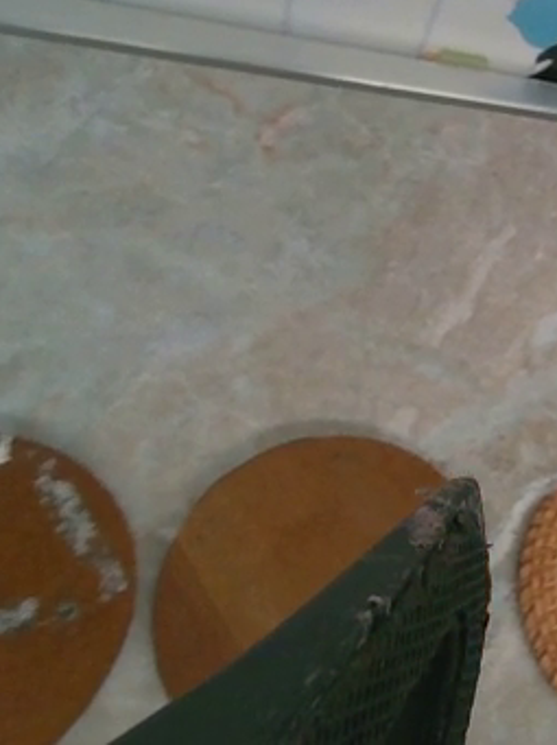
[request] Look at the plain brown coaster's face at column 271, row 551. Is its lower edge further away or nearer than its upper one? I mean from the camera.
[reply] Nearer.
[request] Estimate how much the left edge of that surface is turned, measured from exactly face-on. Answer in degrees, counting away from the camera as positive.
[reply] -5
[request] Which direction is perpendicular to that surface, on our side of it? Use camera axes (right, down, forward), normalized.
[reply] (0.09, -0.37, -0.92)
